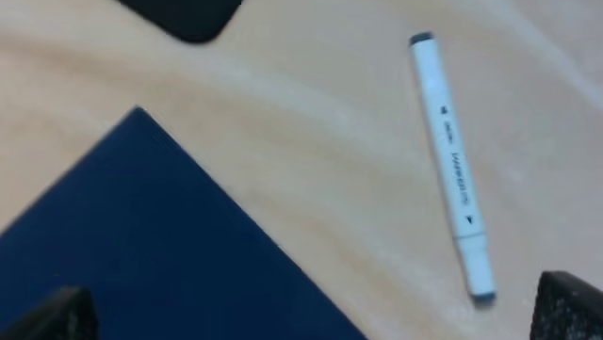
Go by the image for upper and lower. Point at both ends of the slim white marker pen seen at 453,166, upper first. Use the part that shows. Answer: 422,33 and 485,303
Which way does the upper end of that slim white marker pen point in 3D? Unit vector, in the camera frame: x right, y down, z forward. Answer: x=-0.21, y=-0.98, z=0.06
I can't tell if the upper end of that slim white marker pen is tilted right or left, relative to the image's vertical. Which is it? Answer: left
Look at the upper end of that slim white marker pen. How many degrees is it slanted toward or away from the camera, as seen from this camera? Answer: 1 deg away from the camera
